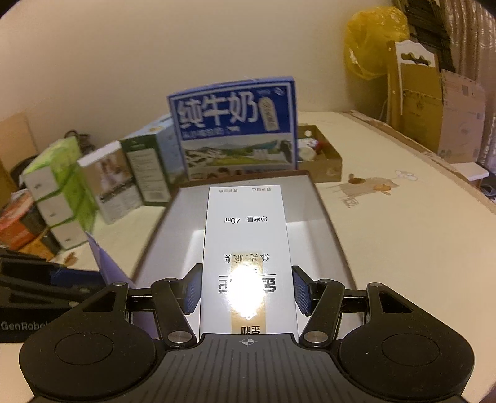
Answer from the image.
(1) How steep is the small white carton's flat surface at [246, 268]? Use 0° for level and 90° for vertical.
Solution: 18 degrees.
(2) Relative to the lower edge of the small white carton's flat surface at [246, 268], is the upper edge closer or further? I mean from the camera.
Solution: Further.
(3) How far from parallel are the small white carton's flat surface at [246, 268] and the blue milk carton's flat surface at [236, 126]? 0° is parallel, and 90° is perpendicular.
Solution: 73 degrees.
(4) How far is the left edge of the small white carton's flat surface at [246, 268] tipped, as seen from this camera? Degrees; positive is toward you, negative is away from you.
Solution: -1
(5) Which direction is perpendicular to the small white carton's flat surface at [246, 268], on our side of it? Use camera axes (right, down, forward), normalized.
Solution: (-0.01, -0.63, -0.78)
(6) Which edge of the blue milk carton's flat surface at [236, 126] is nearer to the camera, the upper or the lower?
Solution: Upper.
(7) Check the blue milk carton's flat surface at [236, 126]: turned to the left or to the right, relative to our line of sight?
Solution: Left.
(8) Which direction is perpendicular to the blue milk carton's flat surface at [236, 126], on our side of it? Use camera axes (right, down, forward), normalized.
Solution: (-0.17, 0.55, -0.82)
